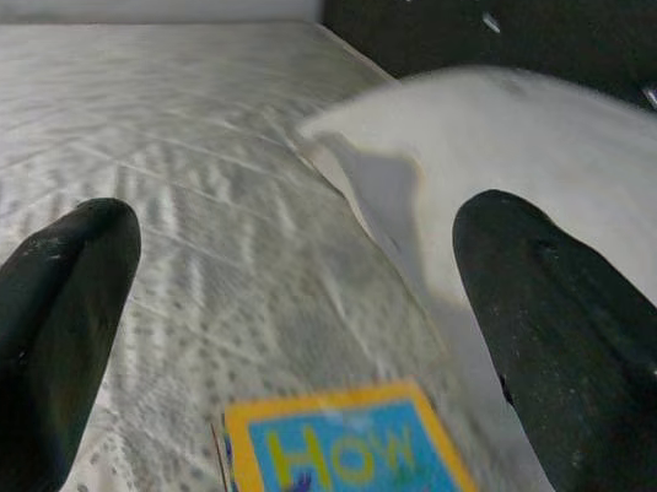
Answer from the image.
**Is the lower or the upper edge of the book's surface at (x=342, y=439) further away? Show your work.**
Normal (right, down, forward): [0.14, -0.78, -0.61]
Result: upper

